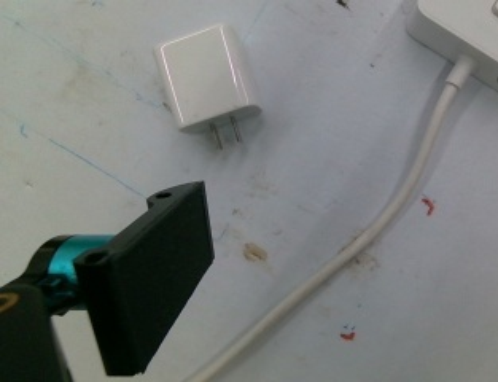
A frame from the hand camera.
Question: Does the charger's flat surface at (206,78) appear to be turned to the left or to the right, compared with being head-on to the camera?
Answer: To the left.

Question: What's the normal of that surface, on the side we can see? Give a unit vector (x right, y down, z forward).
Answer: (-0.27, 0.02, -0.96)

